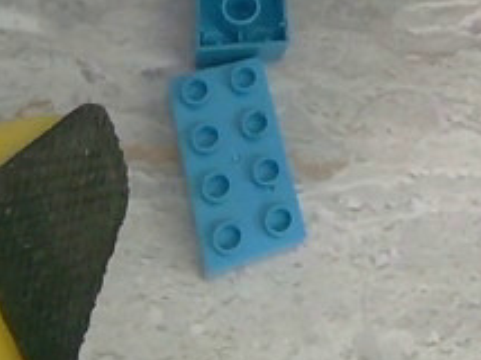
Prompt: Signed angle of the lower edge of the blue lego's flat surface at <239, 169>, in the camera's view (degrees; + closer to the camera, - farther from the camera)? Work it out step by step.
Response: Normal (right, down, forward): x=0.07, y=-0.19, z=-0.98
Result: 12

